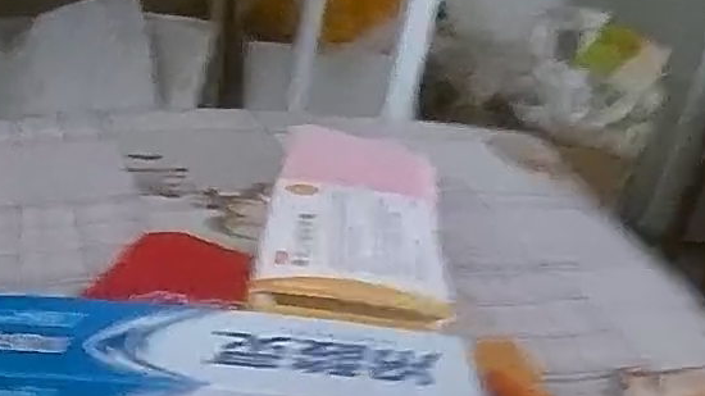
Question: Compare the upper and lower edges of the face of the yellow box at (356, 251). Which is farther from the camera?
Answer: the upper edge

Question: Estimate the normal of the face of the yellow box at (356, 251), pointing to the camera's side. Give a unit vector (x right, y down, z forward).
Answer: (0.17, -0.92, -0.36)

